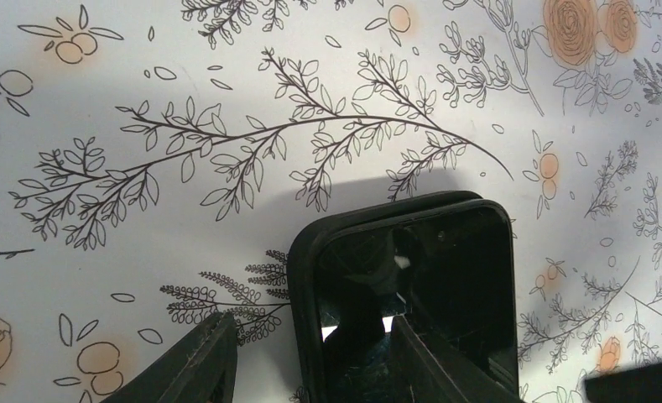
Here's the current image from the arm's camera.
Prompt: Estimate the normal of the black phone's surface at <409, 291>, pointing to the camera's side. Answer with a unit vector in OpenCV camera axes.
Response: (0.43, 0.06, -0.90)

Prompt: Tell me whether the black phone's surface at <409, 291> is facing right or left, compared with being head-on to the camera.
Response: right

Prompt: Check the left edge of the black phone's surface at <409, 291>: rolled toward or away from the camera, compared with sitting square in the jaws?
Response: toward

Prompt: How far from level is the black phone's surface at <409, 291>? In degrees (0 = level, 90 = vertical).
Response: 3 degrees

